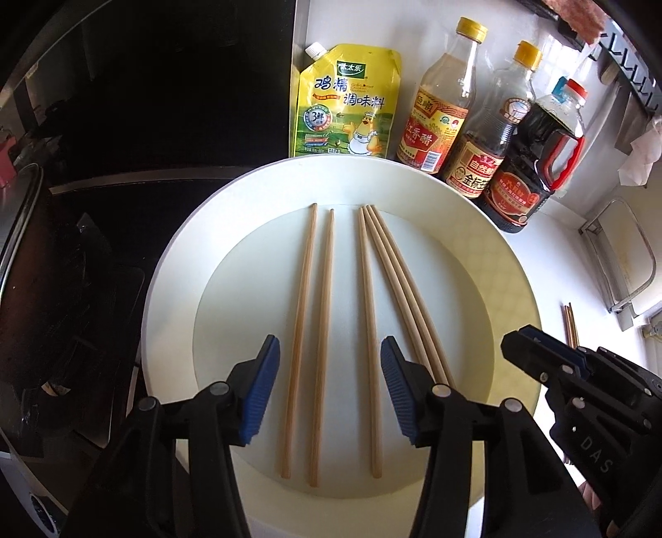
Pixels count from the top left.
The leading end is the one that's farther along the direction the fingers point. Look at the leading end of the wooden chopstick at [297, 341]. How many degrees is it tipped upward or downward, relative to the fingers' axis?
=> 45 degrees up
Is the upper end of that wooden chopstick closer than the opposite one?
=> no
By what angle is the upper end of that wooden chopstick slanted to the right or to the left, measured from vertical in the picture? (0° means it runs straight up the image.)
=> 6 degrees right
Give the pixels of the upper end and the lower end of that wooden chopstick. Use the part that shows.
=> [315, 203] and [285, 478]
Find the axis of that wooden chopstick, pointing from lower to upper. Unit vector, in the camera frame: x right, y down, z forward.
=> (0.06, -0.85, 0.52)
